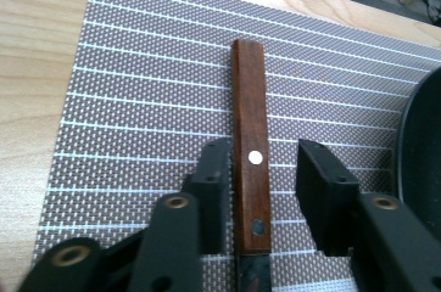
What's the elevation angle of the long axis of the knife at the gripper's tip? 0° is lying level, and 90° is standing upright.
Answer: 1°.
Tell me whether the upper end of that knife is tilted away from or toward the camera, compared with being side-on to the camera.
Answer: Away.
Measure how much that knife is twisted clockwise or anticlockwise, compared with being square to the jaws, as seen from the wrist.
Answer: 1° anticlockwise.
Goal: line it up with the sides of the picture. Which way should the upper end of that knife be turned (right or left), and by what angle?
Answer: Turn it 1° right.
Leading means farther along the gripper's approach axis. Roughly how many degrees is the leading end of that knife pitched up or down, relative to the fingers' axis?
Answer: 51° up.
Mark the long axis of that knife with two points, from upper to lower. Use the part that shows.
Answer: column 248, row 40 and column 252, row 291
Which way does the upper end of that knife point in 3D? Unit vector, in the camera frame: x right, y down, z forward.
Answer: [0.02, -0.93, 0.36]
